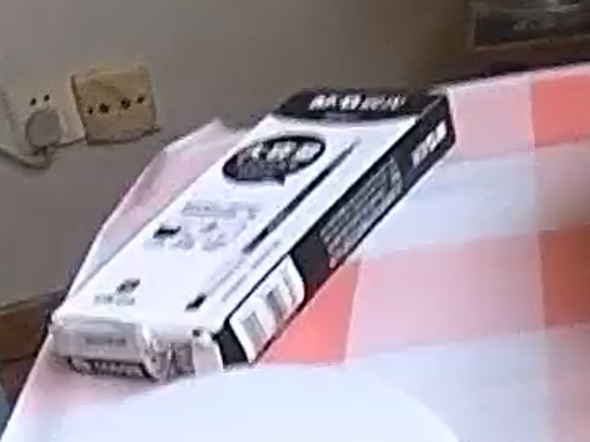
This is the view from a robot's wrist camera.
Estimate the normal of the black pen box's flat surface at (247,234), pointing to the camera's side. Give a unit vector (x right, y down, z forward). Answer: x=-0.23, y=-0.86, z=-0.46
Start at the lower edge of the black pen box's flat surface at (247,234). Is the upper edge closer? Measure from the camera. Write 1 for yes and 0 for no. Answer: 0
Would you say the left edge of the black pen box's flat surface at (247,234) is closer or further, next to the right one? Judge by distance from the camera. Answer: Further
